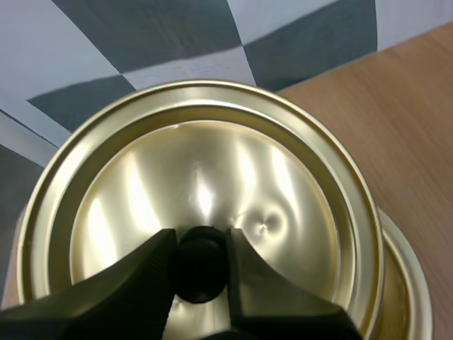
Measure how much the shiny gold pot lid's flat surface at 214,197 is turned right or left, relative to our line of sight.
Left by 4 degrees.
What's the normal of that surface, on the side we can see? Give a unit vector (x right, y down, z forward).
(-0.02, -0.16, -0.99)
